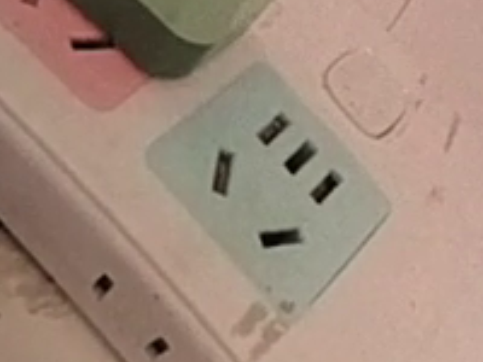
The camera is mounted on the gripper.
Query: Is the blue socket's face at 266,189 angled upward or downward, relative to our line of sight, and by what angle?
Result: 27° up
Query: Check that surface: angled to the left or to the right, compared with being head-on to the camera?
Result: Right
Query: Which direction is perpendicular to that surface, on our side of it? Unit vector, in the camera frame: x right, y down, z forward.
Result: x=0.44, y=-0.41, z=-0.80
